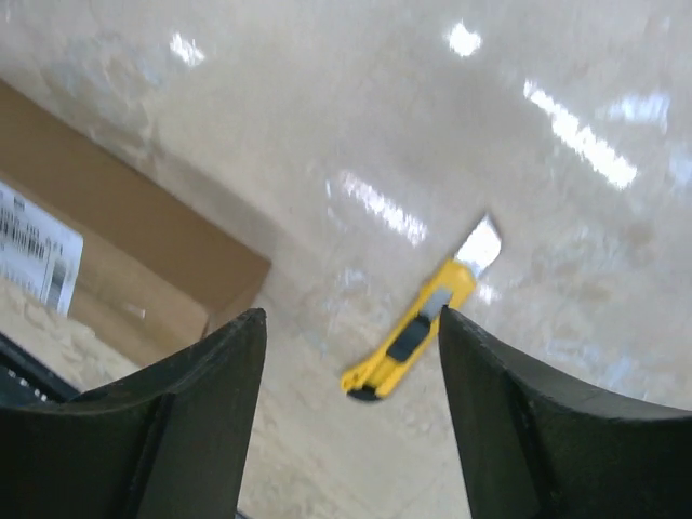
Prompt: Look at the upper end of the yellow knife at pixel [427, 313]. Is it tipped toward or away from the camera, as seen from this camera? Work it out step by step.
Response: Ends: upper [498, 222]; lower [357, 402]
Axis, lower to upper (right, down, forward): (0.50, -0.78, -0.38)
Result: toward

